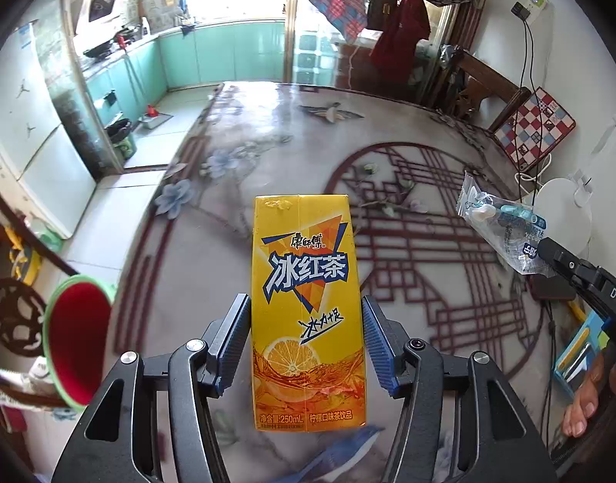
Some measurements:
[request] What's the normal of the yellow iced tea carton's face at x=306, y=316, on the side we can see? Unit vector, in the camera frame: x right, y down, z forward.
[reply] (0.03, -0.38, -0.93)
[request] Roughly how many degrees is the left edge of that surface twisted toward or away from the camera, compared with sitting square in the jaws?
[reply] 0°
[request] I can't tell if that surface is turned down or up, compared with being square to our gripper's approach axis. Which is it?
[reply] Up
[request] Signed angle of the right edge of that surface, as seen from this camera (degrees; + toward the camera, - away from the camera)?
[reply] -2
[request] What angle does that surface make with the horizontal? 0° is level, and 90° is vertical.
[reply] 9°
